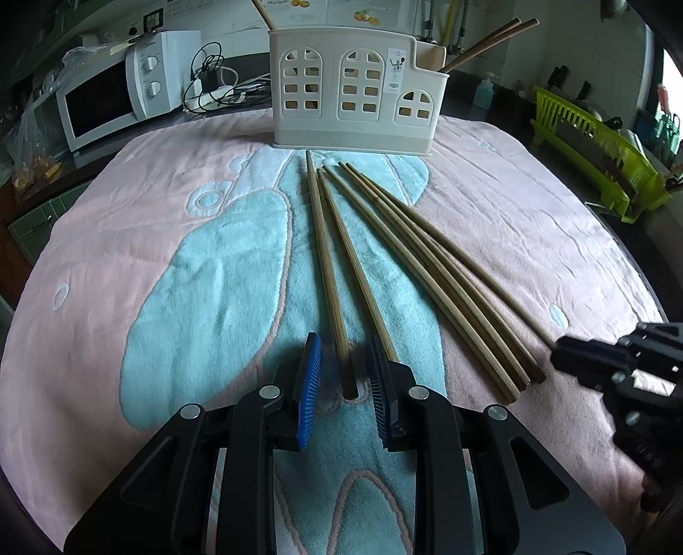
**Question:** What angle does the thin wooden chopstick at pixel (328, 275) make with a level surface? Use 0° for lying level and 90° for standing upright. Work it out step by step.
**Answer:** Ends: lower (351, 399); upper (308, 150)
Axis, upper to lower (right, down, forward): x=0.17, y=0.79, z=-0.59
Up: x=0.06, y=-0.62, z=-0.78
Result: 1 degree

